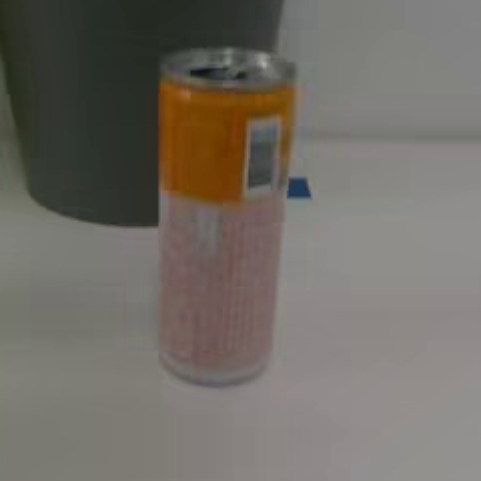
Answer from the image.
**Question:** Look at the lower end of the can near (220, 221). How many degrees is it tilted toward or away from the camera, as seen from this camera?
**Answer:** 27° away from the camera

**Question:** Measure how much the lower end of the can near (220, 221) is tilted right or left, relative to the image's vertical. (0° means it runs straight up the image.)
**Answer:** 5° left

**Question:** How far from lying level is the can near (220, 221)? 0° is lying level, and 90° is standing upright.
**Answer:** 88°

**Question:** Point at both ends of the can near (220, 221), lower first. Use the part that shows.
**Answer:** (206, 383) and (234, 48)

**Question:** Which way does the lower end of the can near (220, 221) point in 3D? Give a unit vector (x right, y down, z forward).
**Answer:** (-0.08, 0.89, 0.45)

